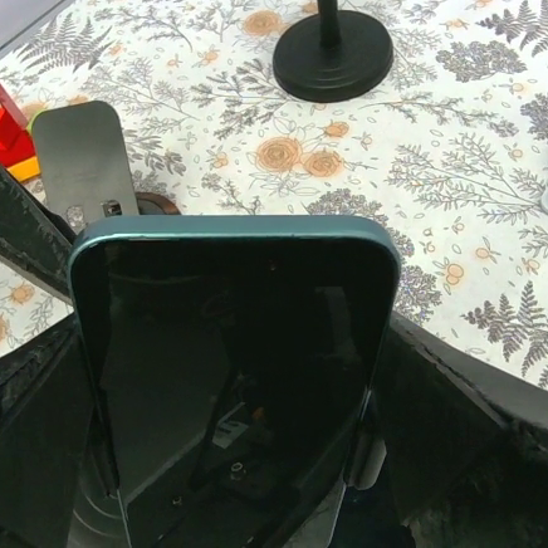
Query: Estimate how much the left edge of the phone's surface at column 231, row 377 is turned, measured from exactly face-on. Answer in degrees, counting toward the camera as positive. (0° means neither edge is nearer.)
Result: 3
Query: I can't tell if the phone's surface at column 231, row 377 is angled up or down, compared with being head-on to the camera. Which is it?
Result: Down
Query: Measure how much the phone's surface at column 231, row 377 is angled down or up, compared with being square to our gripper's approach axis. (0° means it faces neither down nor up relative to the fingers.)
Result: Up by 19 deg
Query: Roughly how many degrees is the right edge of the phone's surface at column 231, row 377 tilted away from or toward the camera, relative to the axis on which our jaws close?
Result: Away from the camera by 3 deg
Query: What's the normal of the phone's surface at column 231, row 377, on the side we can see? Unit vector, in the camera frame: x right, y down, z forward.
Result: [0.11, 0.55, -0.83]
